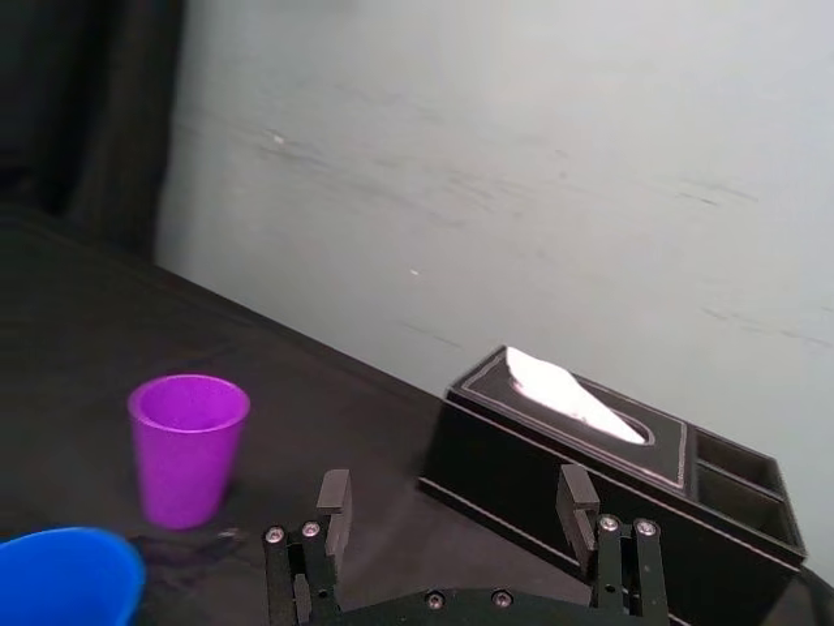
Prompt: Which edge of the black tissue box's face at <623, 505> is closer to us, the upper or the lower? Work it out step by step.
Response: Normal (right, down, forward): x=-0.46, y=0.18, z=-0.87
Result: Upper.

